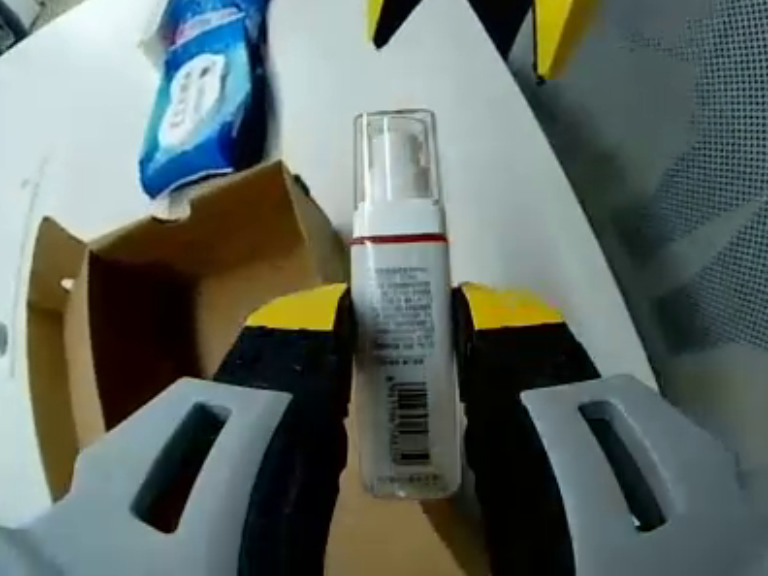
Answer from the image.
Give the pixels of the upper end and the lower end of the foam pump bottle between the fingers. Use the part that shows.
(393, 110) and (413, 499)
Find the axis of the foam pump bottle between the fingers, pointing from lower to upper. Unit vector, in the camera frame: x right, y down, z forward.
[-0.03, -0.99, 0.12]
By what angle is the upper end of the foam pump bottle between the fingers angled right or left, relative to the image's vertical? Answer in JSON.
{"direction": "left", "degrees": 3}
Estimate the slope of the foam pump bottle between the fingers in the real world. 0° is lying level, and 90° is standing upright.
8°
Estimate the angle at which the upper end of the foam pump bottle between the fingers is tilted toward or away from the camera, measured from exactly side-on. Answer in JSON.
{"direction": "away", "degrees": 5}
